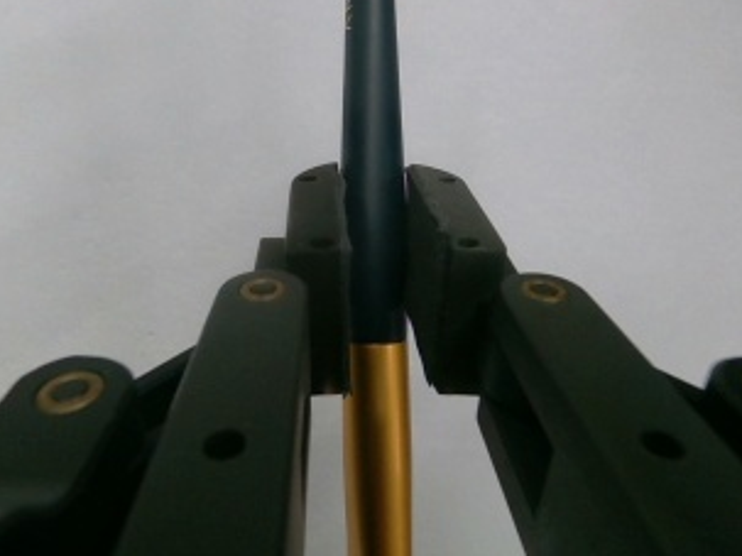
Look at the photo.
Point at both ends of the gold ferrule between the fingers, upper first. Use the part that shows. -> (377, 344) and (381, 555)
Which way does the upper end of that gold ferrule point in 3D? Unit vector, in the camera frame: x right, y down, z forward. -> (-0.02, -1.00, -0.02)
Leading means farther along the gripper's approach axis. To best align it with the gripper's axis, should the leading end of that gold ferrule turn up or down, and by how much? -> Turn it down by 72 deg.
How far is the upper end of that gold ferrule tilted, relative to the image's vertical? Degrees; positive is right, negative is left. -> -1
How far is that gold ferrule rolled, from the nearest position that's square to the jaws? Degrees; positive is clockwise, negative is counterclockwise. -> -1
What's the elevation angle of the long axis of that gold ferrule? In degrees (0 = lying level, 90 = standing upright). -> 12 deg.
